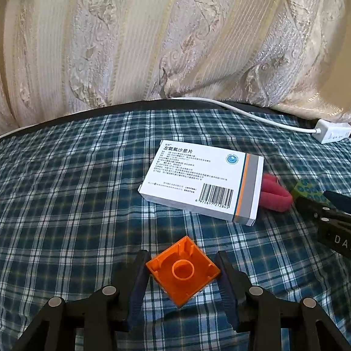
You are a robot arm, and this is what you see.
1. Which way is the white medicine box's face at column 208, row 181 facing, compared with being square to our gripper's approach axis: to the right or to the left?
to the left
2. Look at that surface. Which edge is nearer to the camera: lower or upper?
the lower edge
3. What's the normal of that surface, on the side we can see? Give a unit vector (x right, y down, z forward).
(-0.18, -0.53, -0.83)
